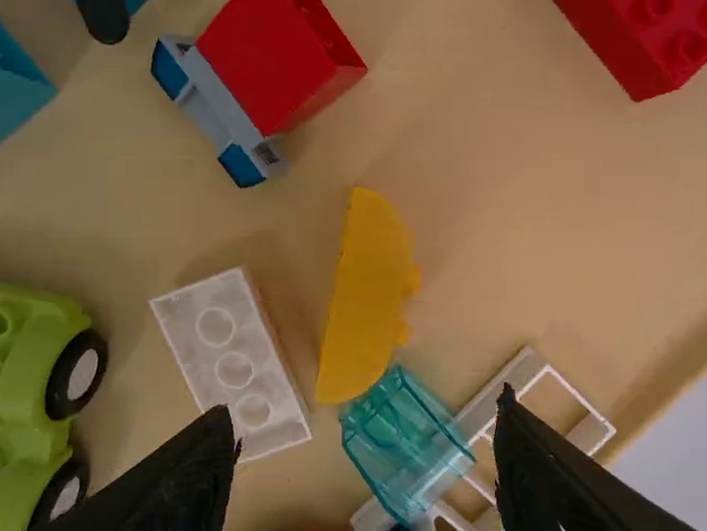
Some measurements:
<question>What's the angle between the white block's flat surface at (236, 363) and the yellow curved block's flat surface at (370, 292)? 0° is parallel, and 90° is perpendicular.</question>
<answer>1°</answer>
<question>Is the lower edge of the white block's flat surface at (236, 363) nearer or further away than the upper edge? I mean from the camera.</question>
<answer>Further away</answer>
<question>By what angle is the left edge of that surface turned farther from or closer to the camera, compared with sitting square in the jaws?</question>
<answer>Closer by 6°</answer>
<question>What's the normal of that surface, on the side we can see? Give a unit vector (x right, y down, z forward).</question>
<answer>[0.08, 0.09, -0.99]</answer>
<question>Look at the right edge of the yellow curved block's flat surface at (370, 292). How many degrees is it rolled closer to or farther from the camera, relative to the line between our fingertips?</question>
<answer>Farther by 6°</answer>
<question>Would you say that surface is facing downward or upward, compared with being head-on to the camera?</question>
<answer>Down</answer>
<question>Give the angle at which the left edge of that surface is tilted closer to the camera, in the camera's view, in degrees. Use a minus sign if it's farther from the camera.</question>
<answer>7</answer>
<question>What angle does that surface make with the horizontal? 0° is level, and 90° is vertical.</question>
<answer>5°</answer>
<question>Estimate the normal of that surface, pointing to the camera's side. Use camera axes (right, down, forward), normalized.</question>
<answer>[0.08, 0.10, -0.99]</answer>
